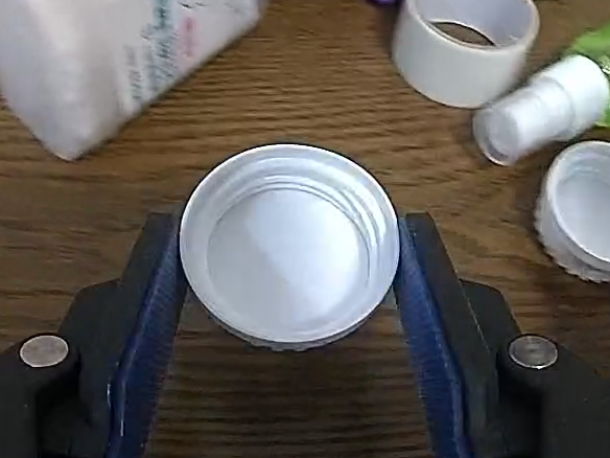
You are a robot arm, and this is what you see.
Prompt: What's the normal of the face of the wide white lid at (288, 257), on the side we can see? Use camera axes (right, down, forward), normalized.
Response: [0.14, -0.31, -0.94]

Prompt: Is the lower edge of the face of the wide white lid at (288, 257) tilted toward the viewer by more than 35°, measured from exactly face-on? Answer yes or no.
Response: No.

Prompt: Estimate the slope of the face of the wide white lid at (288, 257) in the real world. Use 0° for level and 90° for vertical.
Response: 12°.

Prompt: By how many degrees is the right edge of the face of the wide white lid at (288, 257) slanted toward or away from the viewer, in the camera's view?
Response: 7° away.

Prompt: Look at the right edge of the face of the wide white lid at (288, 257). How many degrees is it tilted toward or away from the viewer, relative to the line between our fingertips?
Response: 6° away.

